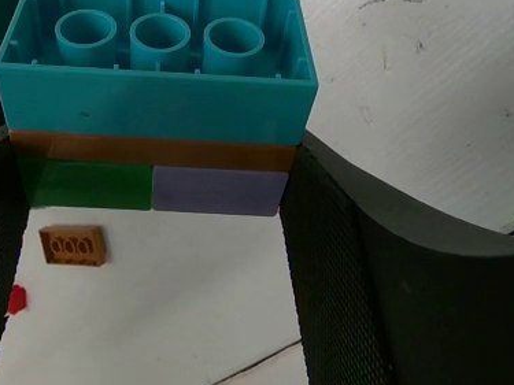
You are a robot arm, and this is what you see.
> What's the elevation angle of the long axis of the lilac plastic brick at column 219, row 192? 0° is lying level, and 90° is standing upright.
34°
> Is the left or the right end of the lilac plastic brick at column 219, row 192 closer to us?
the left end
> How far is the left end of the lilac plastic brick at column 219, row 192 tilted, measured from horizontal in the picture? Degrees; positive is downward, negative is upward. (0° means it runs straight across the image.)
-5
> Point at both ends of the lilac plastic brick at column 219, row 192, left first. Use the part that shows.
column 152, row 187 and column 286, row 198
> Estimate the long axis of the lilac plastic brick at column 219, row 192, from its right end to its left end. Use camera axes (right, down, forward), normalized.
x=-0.97, y=-0.07, z=-0.23
